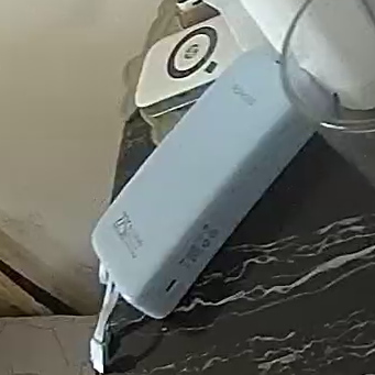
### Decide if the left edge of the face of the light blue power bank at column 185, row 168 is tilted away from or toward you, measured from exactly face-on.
Away

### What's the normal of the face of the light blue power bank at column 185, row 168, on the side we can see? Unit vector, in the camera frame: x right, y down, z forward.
[-0.59, -0.48, -0.65]

